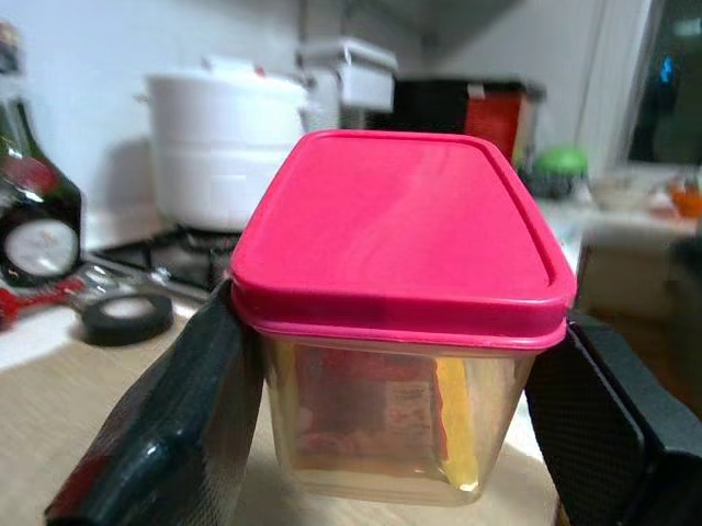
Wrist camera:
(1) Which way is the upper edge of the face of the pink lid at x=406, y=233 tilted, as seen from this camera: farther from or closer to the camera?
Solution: farther
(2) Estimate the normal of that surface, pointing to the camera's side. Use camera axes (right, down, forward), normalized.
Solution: (0.01, -0.85, -0.53)
